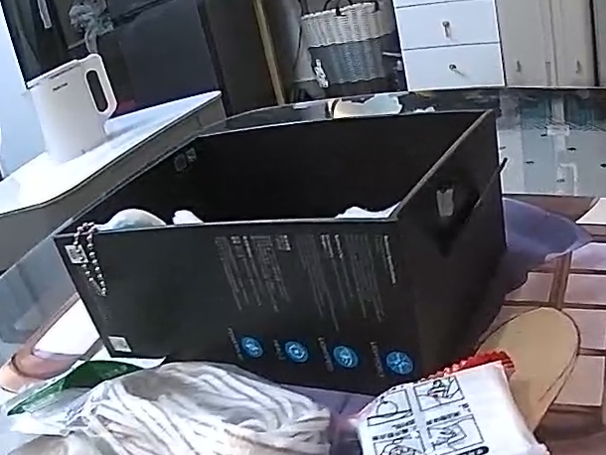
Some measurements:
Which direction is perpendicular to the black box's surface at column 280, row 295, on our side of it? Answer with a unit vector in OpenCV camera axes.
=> x=-0.47, y=0.47, z=-0.75
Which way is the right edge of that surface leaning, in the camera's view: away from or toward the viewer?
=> toward
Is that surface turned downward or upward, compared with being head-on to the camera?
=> down
